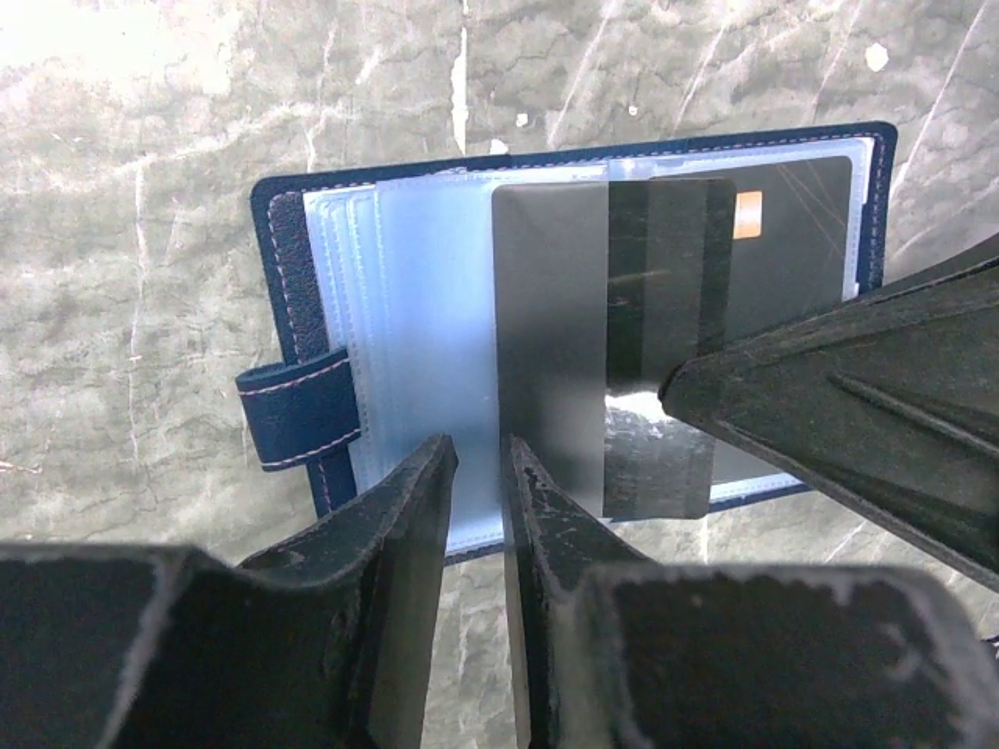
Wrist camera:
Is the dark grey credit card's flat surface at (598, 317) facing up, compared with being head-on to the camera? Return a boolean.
False
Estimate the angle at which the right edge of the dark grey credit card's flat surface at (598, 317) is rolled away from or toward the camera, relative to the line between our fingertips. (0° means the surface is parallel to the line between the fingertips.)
Away by 14 degrees
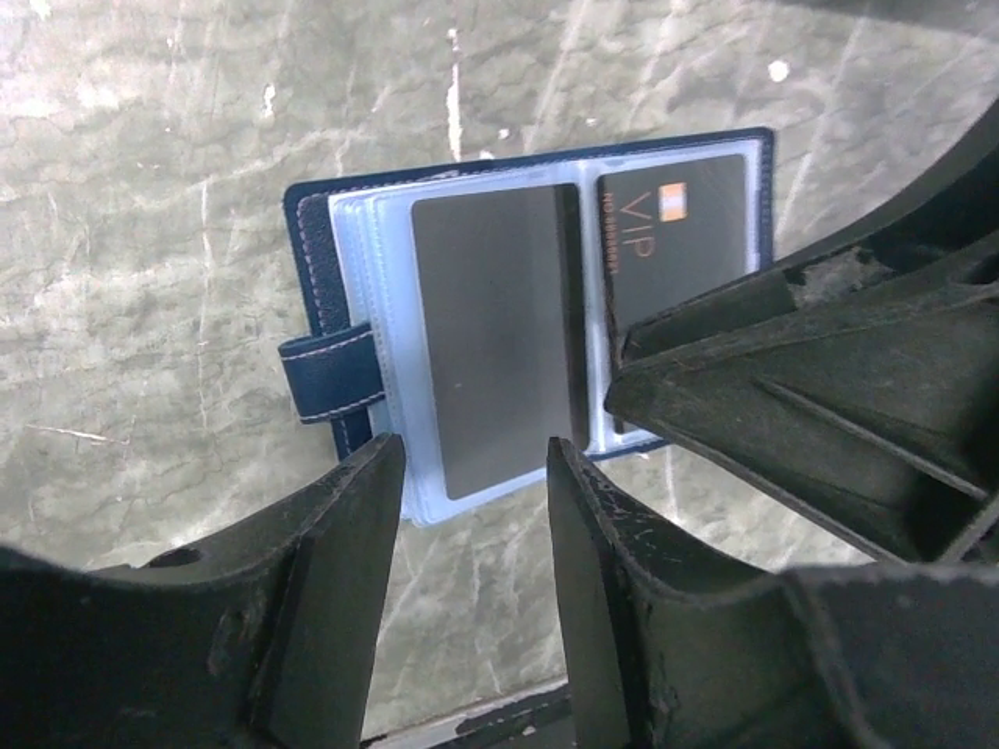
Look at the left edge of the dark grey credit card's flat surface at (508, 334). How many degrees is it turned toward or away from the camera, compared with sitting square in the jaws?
Toward by 29 degrees
